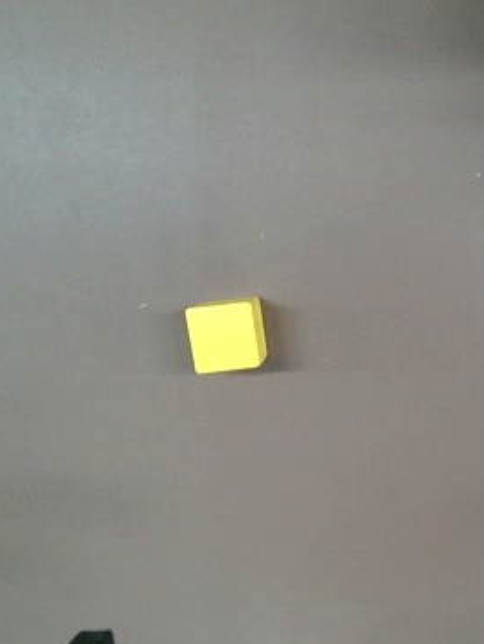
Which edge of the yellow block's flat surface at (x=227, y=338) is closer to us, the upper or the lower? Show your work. Normal (right, down, forward): [-0.17, 0.11, -0.98]
Result: upper
